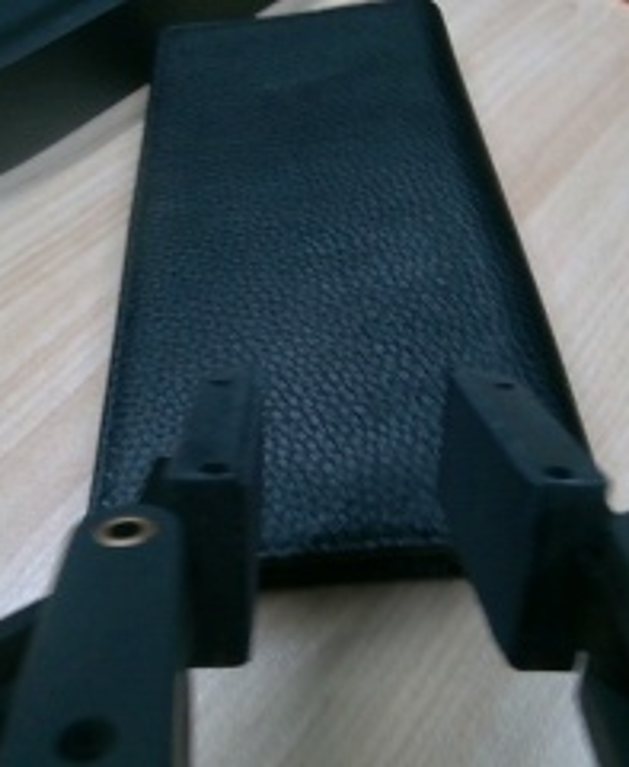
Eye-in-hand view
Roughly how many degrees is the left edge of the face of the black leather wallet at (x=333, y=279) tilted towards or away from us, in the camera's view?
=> 1° away
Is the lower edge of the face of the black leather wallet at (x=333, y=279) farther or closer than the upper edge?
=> Closer
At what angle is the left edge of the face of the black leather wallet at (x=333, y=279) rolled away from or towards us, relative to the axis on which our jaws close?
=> 4° away
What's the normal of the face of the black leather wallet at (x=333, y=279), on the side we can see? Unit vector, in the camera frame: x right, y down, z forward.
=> (-0.04, -0.56, -0.82)
